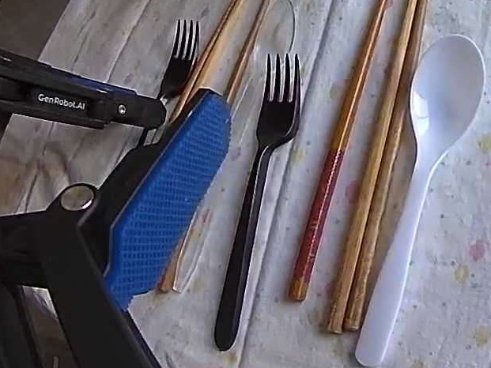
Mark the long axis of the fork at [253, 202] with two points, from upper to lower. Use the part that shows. [294, 54] and [221, 349]
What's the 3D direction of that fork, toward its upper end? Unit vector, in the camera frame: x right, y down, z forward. x=0.27, y=-0.94, z=0.20
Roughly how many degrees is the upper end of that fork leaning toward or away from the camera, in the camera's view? Away by 11 degrees.
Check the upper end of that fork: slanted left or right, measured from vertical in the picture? Right.
